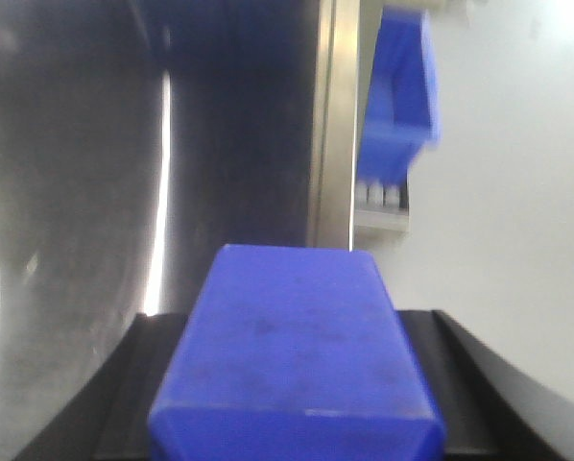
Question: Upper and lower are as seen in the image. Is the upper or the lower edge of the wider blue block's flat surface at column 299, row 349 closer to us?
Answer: lower

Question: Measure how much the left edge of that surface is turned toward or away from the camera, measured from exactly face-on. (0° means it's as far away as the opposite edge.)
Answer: 1 degree toward

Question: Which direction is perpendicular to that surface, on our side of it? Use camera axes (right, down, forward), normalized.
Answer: x=0.00, y=-0.93, z=-0.37

